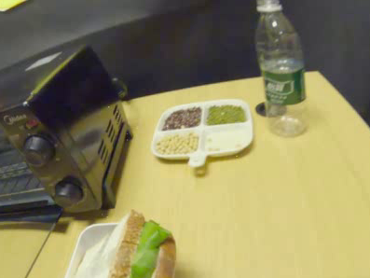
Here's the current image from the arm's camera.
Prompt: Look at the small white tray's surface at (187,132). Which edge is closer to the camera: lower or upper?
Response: the lower edge

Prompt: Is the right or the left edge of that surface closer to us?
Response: the right edge

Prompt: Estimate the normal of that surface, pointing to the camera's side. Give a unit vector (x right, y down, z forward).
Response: (-0.21, -0.72, -0.66)

